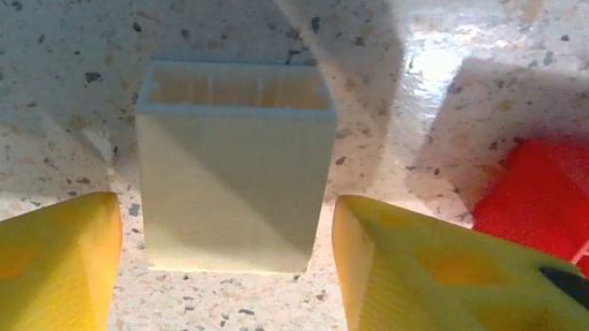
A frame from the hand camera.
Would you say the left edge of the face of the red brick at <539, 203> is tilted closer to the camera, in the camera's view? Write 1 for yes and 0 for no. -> 0
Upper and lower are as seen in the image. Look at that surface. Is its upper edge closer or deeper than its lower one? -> deeper
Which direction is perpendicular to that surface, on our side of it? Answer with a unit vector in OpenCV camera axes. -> (-0.94, -0.20, -0.28)
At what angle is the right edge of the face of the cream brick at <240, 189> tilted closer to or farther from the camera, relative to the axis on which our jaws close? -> 0 degrees
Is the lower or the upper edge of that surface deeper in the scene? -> lower
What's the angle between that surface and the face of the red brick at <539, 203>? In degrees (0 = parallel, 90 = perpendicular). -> 88 degrees
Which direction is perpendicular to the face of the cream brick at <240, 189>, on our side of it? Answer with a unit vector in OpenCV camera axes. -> (0.12, 0.64, -0.76)
